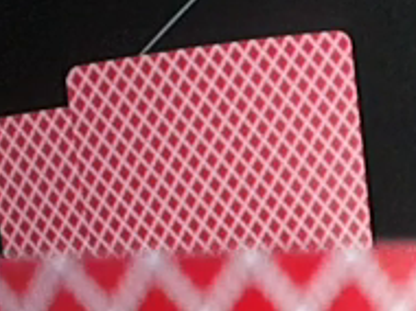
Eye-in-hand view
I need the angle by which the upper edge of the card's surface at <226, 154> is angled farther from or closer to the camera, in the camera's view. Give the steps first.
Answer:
Normal (right, down, forward): [-0.06, 0.06, -1.00]
Result: 4° closer to the camera
